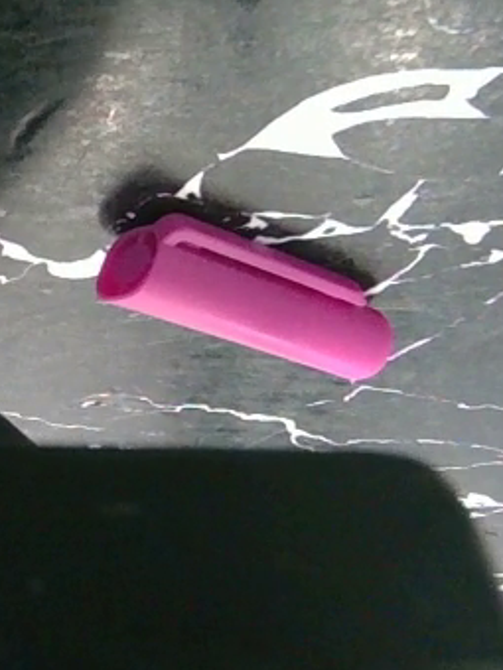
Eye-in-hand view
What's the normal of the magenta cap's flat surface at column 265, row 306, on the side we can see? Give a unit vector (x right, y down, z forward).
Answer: [0.48, 0.36, -0.80]
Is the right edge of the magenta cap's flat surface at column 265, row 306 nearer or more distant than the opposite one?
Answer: more distant
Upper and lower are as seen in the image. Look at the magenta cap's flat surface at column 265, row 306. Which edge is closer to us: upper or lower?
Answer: the upper edge
